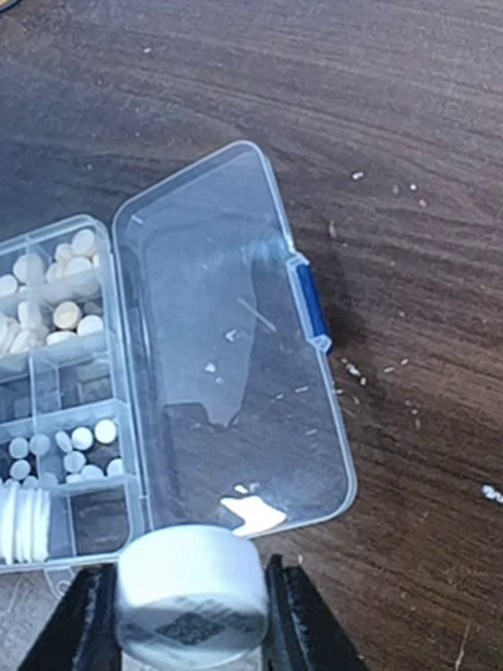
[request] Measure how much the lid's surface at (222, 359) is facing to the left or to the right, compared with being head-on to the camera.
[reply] left by 16°
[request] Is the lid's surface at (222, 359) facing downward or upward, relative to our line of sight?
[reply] up
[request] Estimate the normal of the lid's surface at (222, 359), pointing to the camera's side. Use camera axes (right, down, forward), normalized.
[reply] (-0.22, -0.33, -0.92)
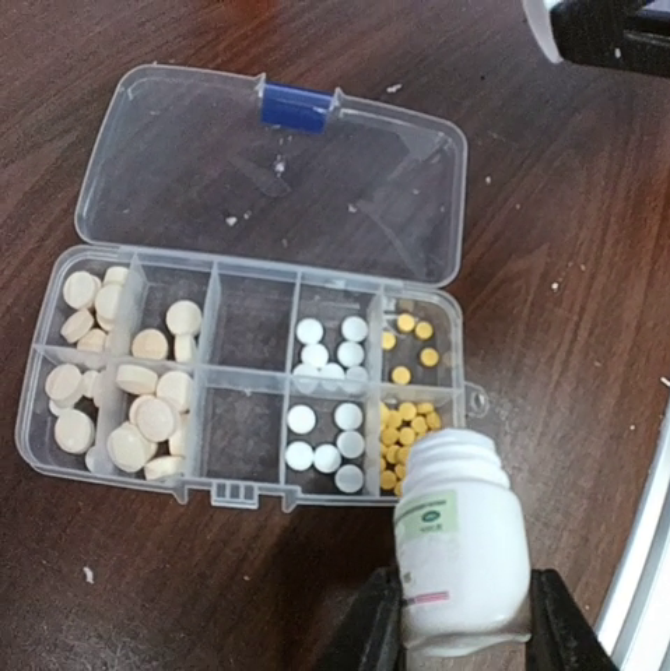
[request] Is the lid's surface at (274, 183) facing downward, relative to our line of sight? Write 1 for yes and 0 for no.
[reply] 0
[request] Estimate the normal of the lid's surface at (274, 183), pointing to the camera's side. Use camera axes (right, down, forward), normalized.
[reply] (0.15, -0.35, -0.92)
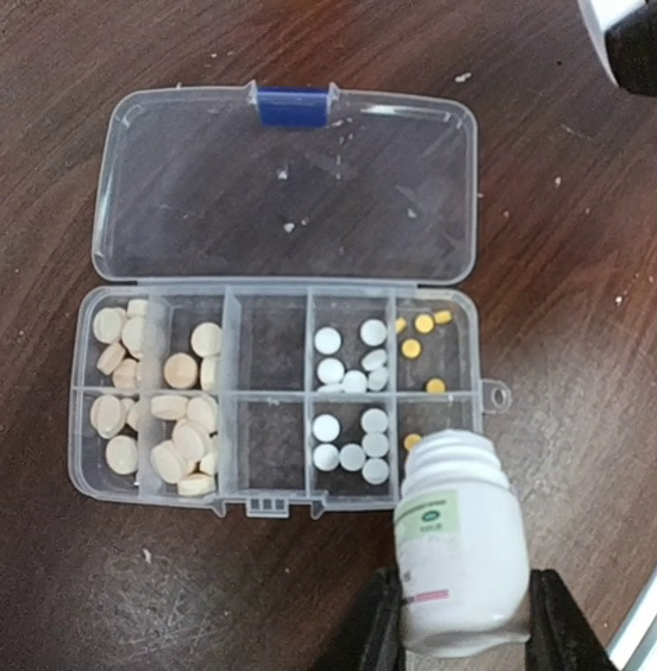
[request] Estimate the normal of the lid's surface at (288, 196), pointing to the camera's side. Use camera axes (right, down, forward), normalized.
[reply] (-0.03, -0.24, -0.97)
